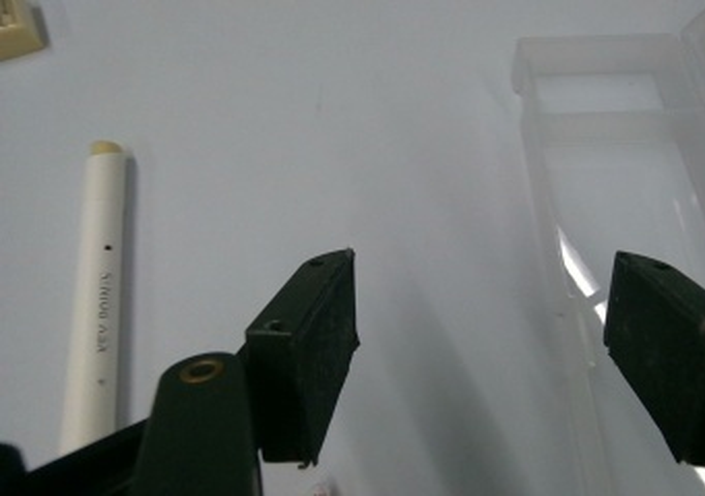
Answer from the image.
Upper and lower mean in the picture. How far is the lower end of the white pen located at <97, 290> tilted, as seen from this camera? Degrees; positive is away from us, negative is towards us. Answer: -23
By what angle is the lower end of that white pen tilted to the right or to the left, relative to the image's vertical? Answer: 4° to the left
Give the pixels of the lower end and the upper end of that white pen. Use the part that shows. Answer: <86, 449> and <108, 142>
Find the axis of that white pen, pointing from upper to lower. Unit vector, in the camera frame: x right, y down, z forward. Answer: [0.15, 0.90, -0.41]
